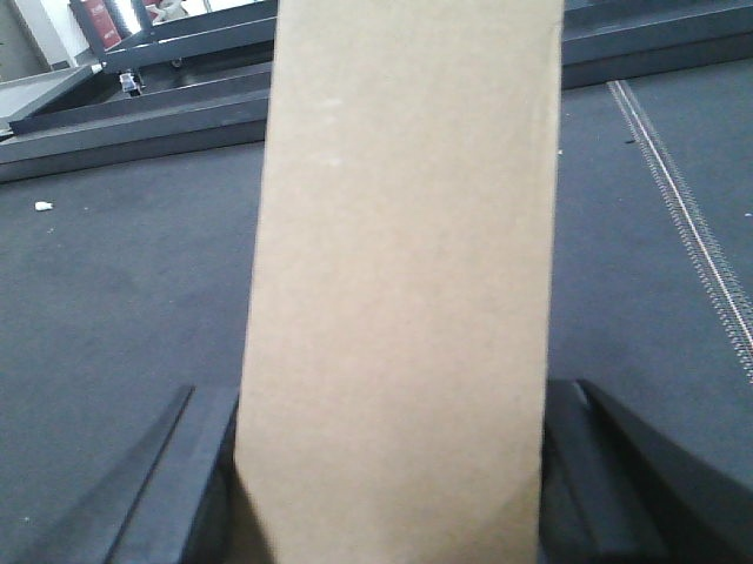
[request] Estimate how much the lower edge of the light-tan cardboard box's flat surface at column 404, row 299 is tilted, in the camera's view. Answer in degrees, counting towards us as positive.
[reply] 1
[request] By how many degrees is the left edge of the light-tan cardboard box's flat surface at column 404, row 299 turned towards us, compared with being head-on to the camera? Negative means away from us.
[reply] -1
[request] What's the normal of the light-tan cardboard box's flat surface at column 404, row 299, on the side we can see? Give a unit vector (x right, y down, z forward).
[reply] [-0.07, -0.06, -1.00]
